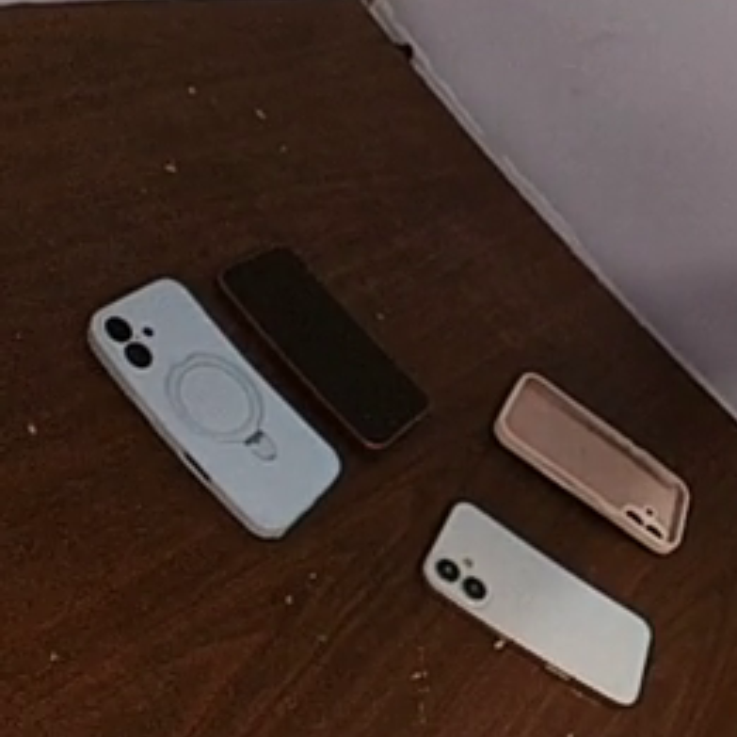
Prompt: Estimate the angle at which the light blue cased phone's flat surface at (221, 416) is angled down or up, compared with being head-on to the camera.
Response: Up by 34 deg.

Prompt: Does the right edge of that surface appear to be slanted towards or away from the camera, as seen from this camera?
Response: Away.

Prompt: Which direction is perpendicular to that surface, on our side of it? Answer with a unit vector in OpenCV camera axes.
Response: (0.41, -0.57, -0.71)

